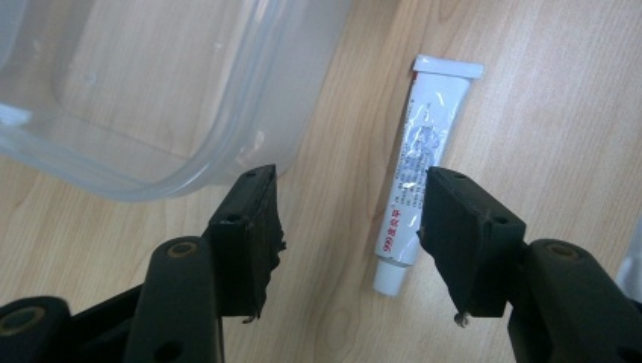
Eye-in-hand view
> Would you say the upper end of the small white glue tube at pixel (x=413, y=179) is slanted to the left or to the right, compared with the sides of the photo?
right
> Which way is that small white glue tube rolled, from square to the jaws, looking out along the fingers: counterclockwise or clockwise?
CW
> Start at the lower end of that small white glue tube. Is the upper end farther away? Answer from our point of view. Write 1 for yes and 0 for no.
1
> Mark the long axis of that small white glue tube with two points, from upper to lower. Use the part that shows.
(x=444, y=58) and (x=383, y=293)
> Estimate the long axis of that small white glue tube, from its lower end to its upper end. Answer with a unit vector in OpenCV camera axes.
[0.27, -0.96, 0.08]
